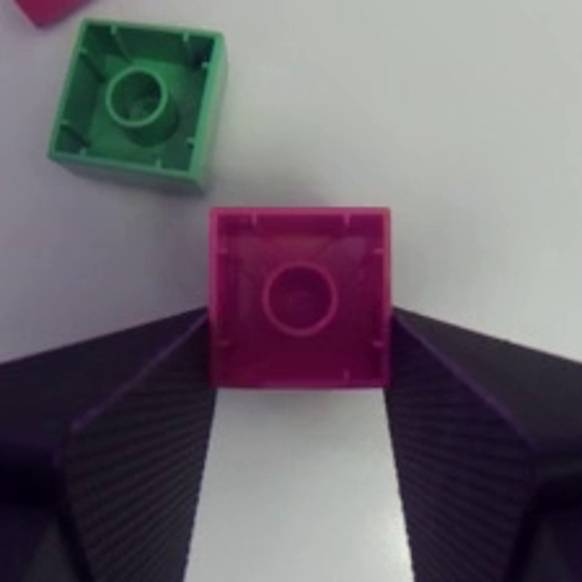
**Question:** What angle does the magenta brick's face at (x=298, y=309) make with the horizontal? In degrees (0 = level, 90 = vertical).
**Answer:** 3°.

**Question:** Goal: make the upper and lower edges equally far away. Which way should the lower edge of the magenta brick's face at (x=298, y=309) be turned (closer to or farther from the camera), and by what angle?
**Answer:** Turn it closer to the camera by 2°.

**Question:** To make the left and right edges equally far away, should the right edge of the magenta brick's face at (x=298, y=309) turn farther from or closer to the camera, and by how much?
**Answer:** Turn it farther from the camera by 1°.

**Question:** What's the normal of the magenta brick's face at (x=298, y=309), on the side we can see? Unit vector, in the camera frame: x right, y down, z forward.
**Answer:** x=-0.02, y=0.01, z=-1.00

